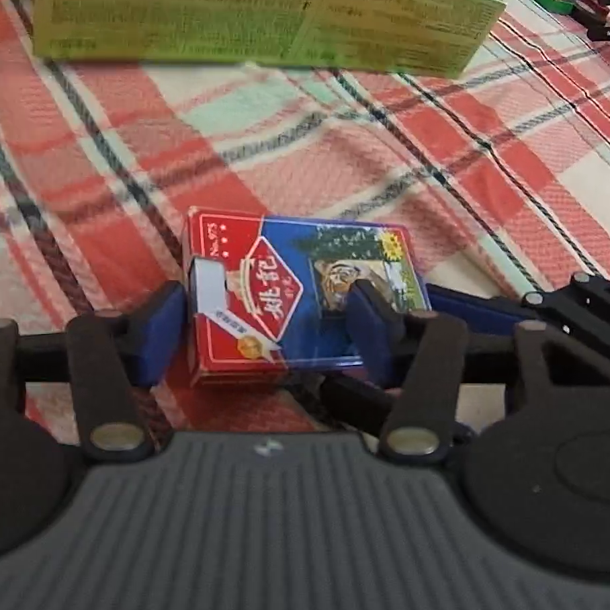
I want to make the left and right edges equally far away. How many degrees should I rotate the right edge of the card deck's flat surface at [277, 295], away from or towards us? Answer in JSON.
{"turn": "towards", "degrees": 20}
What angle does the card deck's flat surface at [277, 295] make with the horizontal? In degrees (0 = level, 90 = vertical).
2 degrees
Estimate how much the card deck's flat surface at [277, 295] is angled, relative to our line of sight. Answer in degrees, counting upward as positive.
28
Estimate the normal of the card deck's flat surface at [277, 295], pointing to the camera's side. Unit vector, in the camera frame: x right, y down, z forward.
[0.35, -0.43, -0.83]
